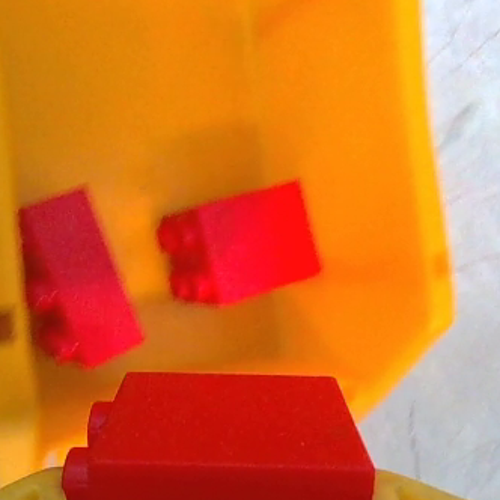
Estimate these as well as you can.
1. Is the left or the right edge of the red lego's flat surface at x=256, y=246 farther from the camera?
the right edge
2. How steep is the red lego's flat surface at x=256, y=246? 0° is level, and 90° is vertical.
3 degrees
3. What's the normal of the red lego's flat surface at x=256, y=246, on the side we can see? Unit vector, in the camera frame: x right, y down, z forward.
(0.48, -0.08, -0.87)
